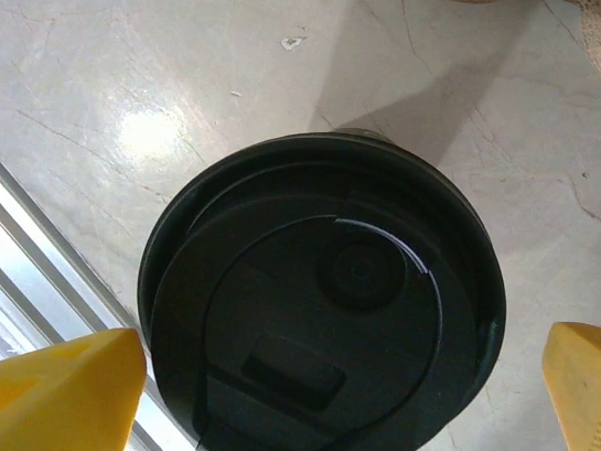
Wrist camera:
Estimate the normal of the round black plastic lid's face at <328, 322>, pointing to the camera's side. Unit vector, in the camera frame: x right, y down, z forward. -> x=-0.14, y=0.33, z=-0.93
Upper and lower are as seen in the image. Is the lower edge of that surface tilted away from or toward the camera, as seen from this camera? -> Away from the camera
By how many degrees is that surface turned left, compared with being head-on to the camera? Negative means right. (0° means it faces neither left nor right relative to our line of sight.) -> 6
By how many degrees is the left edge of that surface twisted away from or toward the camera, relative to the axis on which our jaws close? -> Away from the camera by 3°
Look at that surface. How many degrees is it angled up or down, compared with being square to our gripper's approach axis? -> Up by 12°
